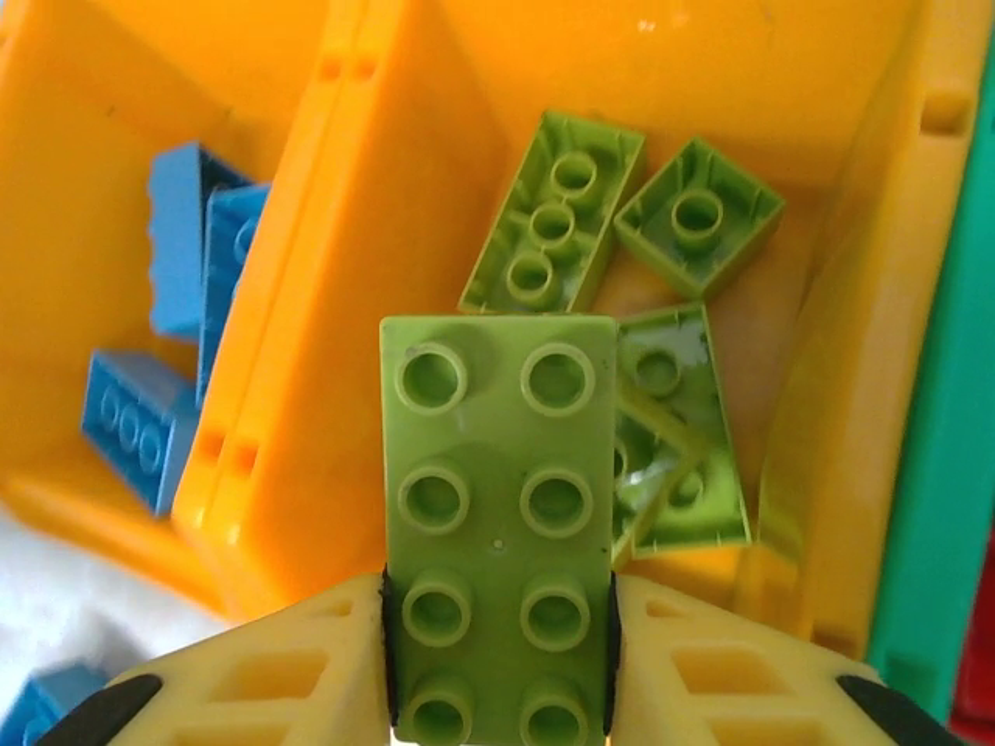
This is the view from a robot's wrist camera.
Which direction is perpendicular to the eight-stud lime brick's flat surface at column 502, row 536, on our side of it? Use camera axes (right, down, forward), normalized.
x=-0.05, y=0.07, z=-1.00
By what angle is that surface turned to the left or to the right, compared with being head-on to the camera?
3 degrees to the left
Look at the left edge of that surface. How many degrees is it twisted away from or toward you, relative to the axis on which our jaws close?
3 degrees away from me
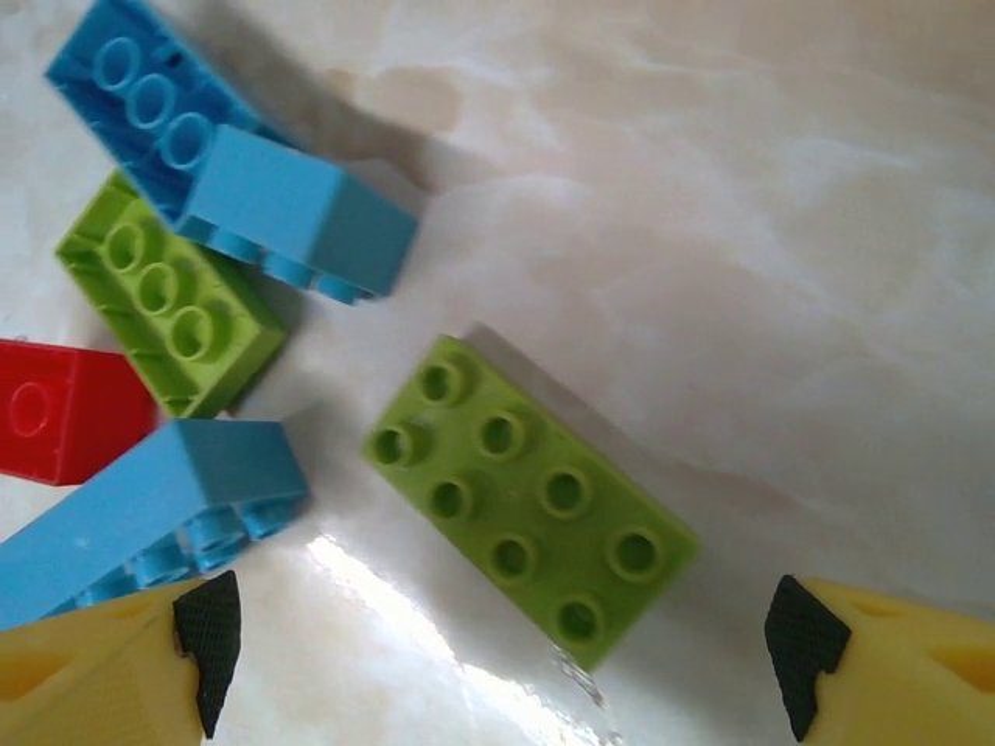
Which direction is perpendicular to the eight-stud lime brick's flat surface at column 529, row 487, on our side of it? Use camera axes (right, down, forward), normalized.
x=-0.31, y=-0.13, z=-0.94
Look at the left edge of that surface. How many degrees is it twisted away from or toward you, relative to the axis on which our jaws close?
18 degrees away from me
